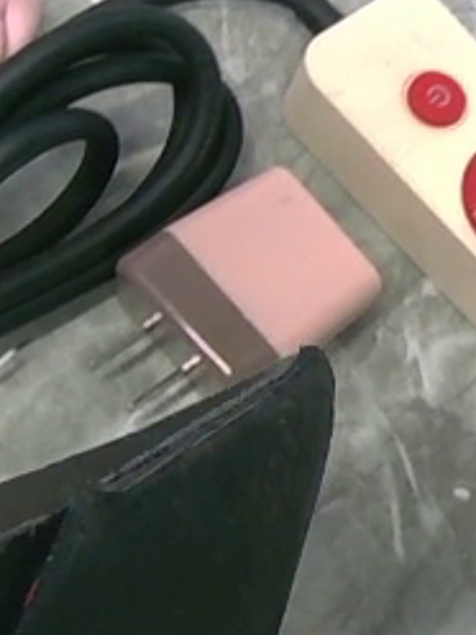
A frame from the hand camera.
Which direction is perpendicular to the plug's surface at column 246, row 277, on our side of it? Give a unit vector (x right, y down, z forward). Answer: (0.12, -0.31, -0.94)
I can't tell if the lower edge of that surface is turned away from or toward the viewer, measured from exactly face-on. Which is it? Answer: toward
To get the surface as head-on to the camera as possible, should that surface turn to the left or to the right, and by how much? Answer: turn it left by 8 degrees
